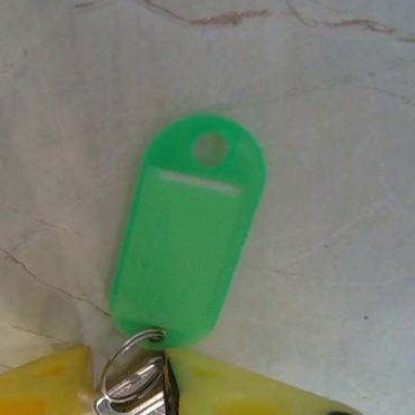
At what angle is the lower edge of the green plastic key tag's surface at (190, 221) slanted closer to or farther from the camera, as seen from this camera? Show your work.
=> Normal (right, down, forward): (0.28, 0.36, -0.89)
Result: farther by 24°
